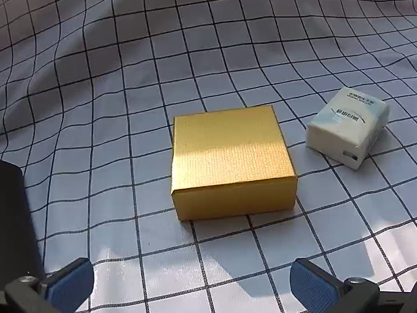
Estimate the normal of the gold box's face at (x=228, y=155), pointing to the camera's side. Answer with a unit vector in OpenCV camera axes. [-0.12, -0.72, -0.69]
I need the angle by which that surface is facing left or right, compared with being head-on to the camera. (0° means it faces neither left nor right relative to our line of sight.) Left by 6°
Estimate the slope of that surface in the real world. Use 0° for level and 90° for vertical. 0°
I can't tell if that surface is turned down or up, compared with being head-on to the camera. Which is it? Up
